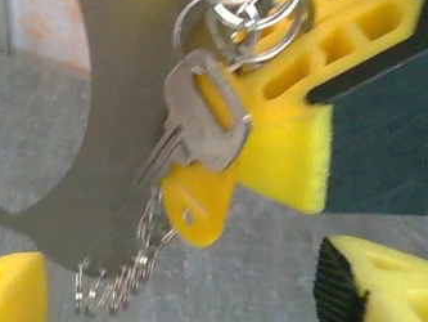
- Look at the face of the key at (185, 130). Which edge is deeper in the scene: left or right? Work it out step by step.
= Normal (right, down, forward): x=-0.78, y=0.32, z=-0.54
Result: left
